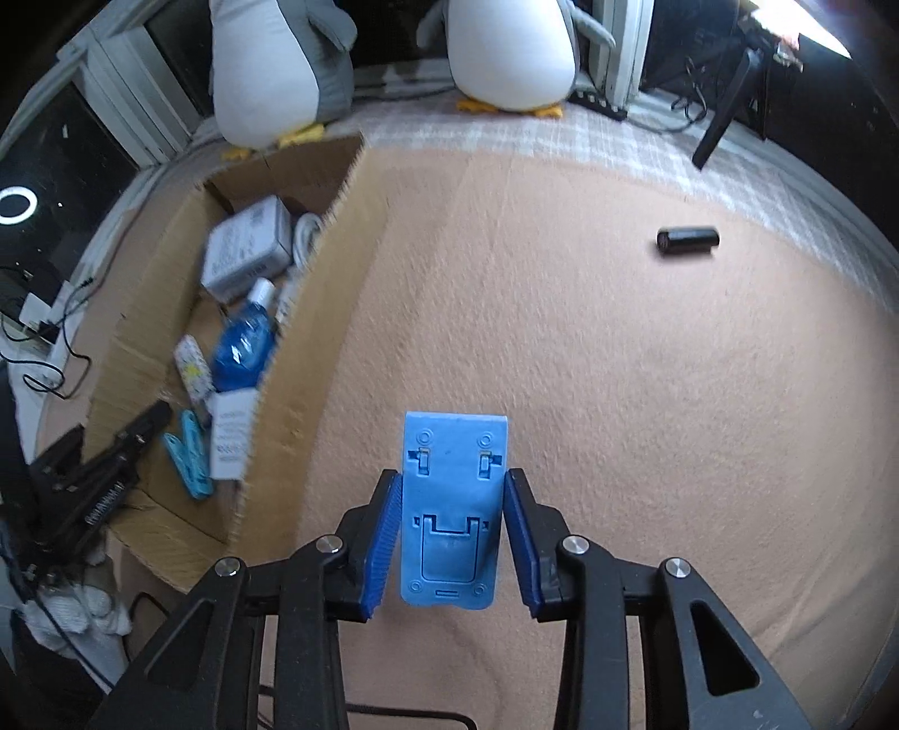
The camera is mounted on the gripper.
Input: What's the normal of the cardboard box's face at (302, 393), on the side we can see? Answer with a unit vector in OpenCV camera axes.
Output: [0.98, 0.17, -0.05]
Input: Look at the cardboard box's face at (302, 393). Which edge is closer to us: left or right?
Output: The left edge.
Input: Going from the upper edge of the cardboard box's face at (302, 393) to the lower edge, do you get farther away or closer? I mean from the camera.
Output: Farther away.
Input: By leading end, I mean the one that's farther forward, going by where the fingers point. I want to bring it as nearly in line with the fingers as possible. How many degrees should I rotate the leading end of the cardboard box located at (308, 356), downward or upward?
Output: Turn it 59° downward.
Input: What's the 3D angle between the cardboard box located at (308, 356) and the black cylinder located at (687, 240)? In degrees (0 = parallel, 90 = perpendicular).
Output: 69°.
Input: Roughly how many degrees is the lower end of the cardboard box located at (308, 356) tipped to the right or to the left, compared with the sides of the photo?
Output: 17° to the left.
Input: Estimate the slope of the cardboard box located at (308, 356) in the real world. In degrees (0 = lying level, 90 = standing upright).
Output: 0°.
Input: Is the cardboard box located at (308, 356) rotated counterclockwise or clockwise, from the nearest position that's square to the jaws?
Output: Clockwise.
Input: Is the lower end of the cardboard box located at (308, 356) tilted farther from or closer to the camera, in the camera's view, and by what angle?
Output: 23° closer to the camera.
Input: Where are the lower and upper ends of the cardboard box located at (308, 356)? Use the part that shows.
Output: (263, 566) and (390, 157)
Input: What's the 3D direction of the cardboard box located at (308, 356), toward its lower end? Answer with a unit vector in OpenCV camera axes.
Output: [-0.18, 0.92, -0.34]
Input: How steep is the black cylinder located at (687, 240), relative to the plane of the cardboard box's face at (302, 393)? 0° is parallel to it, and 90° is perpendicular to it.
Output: 66°.
